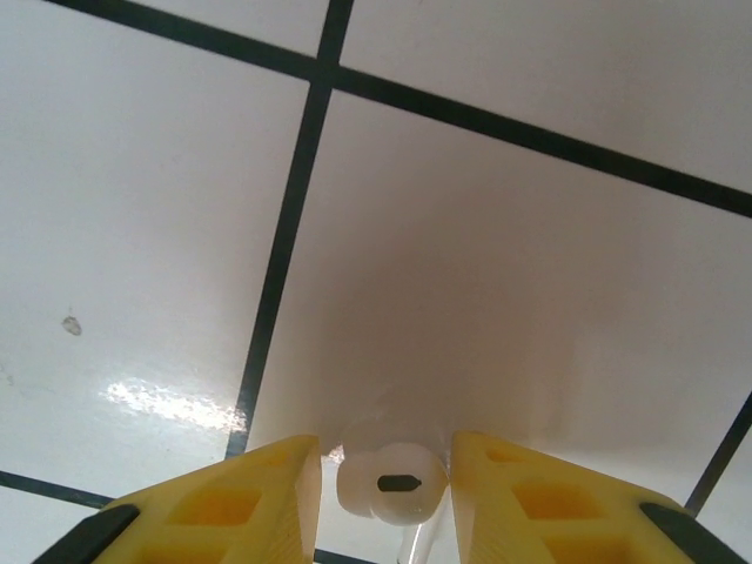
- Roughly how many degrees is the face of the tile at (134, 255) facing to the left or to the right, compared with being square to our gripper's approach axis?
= 1° left
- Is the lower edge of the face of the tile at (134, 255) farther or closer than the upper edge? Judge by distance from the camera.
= farther
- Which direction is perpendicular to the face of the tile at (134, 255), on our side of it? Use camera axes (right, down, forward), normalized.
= x=-0.02, y=0.27, z=-0.96
